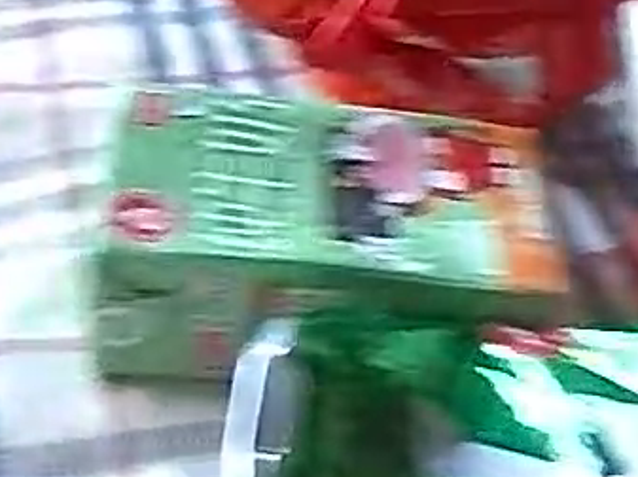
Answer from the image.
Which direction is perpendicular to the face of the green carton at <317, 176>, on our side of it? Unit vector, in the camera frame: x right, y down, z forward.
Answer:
[0.15, -0.67, -0.72]
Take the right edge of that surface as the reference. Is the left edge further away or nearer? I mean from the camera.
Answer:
nearer
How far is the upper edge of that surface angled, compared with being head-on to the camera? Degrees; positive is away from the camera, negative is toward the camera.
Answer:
46
